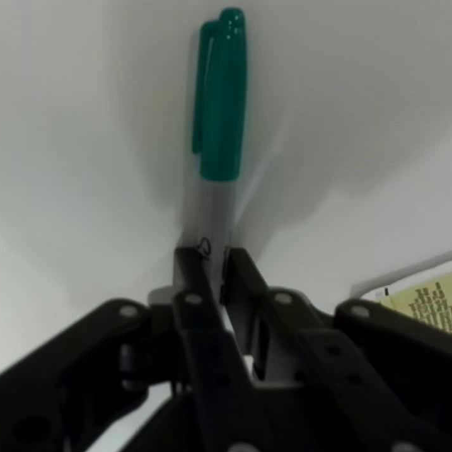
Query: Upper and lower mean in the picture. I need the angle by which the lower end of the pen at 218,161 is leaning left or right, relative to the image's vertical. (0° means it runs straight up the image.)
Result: 2° left.
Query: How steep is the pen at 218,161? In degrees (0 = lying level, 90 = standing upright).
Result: 1°.
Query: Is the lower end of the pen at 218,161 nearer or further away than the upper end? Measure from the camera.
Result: Further away.
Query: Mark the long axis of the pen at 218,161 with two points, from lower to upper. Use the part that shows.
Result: 212,301 and 223,8
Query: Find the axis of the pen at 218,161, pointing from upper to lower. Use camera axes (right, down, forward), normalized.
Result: [-0.04, 0.92, 0.40]
